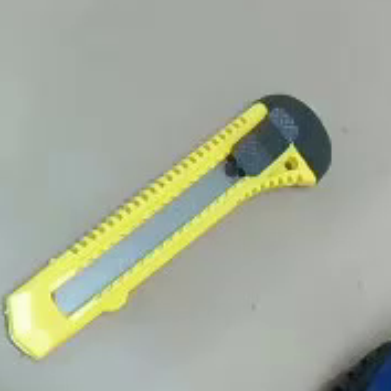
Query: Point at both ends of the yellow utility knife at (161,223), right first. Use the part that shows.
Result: (310,107) and (10,336)
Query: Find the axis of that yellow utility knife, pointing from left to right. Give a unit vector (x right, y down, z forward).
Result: [0.71, -0.54, 0.46]
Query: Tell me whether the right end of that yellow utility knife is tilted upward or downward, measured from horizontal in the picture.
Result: Up.
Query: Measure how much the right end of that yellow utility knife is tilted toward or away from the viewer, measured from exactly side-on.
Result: 26 degrees away.
